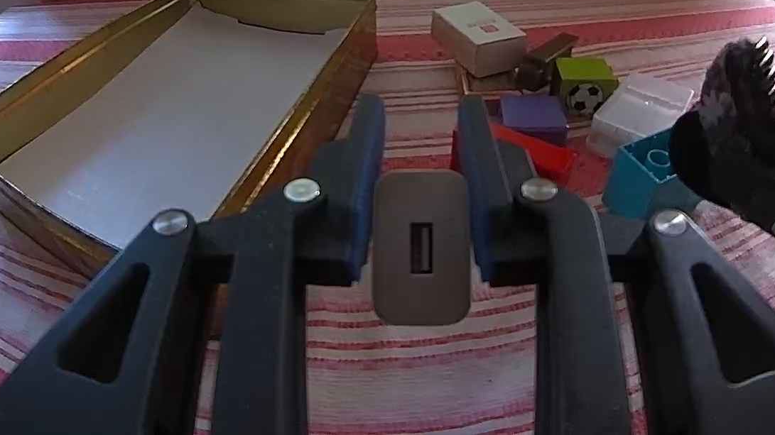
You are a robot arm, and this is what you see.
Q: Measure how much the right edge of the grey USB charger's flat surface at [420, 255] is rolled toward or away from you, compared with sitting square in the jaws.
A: toward by 2 deg
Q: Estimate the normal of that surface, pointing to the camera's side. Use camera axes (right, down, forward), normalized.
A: x=-0.09, y=-0.10, z=-0.99
